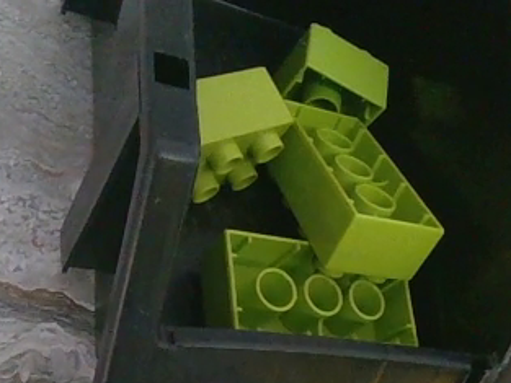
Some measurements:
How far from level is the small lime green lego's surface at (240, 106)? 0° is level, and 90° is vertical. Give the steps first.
Normal (right, down, forward): [0.39, -0.51, -0.76]
Up: [0.47, -0.50, -0.72]
Result: 5 degrees
